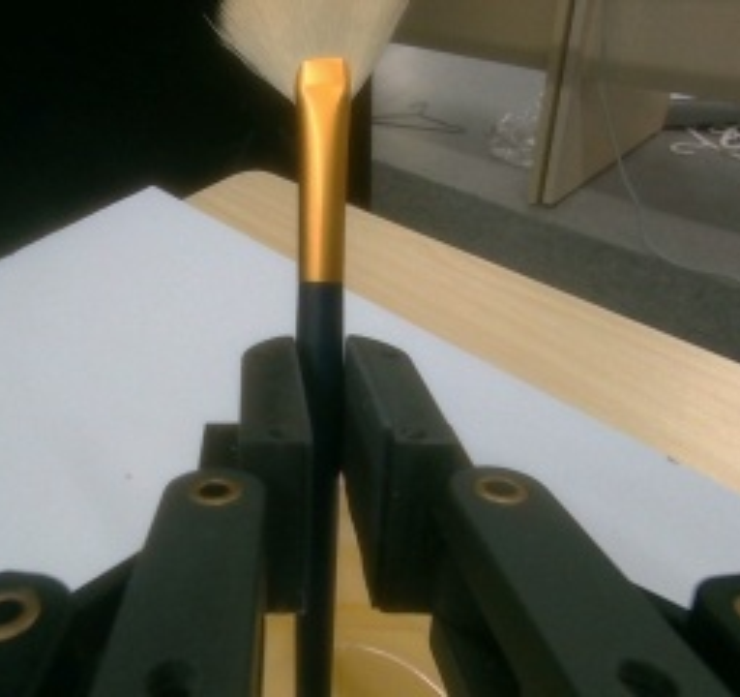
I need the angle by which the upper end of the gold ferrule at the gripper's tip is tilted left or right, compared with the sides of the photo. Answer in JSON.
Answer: {"direction": "right", "degrees": 2}
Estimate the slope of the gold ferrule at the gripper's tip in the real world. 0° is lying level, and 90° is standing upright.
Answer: 54 degrees.
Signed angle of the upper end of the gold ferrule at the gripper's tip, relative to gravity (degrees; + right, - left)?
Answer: 7
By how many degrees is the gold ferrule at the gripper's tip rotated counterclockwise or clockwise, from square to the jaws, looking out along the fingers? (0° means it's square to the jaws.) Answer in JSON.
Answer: {"direction": "clockwise", "degrees": 1}
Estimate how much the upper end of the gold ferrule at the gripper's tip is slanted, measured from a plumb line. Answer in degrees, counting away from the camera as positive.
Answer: 35
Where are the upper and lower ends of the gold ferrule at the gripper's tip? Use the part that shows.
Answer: (326, 58) and (320, 280)
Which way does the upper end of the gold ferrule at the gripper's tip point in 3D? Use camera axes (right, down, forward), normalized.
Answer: (0.04, -0.99, -0.11)
